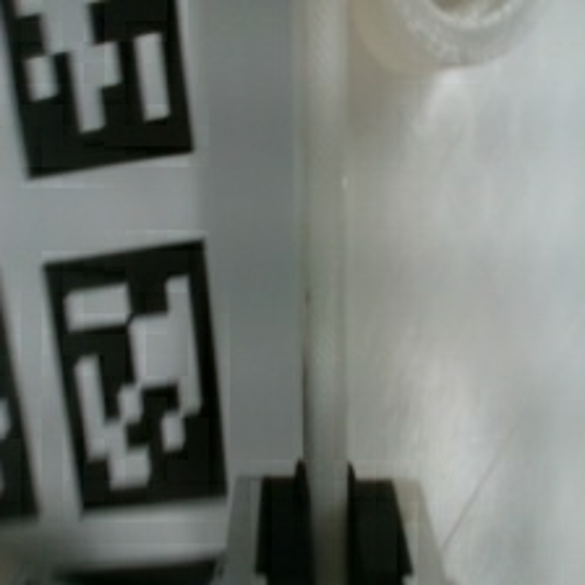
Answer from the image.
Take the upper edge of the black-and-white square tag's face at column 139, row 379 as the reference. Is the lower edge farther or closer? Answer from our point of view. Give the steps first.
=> Normal (right, down, forward): [-0.04, 0.27, -0.96]
Result: farther
